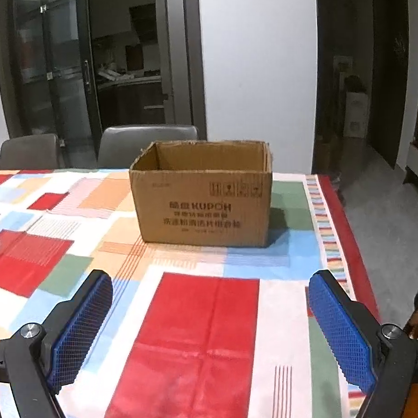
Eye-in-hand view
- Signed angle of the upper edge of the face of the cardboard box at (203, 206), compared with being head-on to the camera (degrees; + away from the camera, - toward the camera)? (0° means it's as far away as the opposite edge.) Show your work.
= Normal (right, down, forward): x=-0.15, y=0.55, z=-0.82
Result: -33
